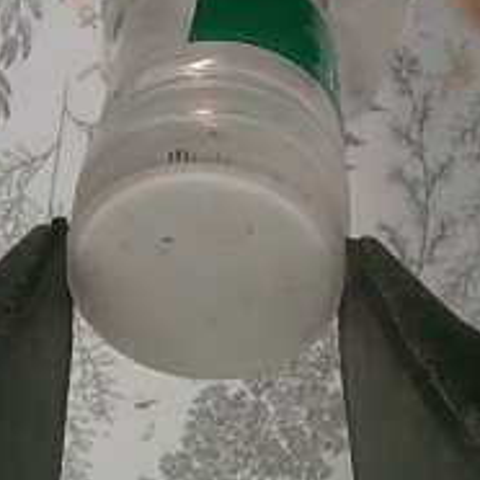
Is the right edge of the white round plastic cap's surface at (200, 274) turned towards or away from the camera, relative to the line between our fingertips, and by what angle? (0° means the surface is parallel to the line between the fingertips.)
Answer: 2 deg towards.
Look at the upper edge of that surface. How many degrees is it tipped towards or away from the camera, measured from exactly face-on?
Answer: 37 deg towards.
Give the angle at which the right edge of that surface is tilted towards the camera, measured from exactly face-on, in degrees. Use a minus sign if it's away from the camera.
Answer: 4
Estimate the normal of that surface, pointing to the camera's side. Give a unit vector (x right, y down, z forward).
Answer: (-0.03, 0.57, -0.82)
